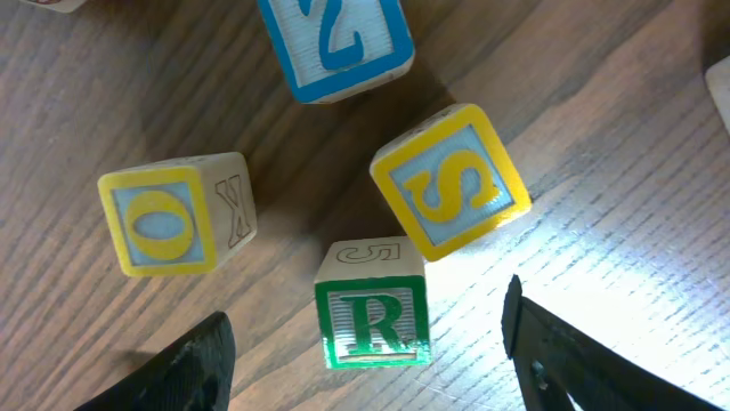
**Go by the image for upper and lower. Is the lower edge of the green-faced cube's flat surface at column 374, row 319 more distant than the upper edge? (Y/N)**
Y

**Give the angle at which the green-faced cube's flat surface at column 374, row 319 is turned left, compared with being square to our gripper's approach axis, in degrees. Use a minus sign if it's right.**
5

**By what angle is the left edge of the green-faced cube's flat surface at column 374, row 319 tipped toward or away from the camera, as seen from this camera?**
4 deg away

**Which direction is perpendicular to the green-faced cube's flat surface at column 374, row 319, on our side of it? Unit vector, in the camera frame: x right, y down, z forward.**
(-0.09, 0.23, -0.97)

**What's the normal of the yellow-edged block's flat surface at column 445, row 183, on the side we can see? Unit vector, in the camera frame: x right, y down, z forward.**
(-0.07, 0.24, -0.97)

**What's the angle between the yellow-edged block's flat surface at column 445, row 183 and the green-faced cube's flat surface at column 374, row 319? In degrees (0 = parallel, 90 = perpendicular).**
1 deg

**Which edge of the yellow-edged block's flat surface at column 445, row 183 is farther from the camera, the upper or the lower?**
Lower

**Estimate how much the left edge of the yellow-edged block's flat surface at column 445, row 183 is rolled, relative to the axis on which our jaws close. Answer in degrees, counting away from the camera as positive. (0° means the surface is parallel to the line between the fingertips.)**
4

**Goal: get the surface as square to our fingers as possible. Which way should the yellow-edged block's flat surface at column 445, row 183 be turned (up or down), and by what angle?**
Turn it 11 deg down

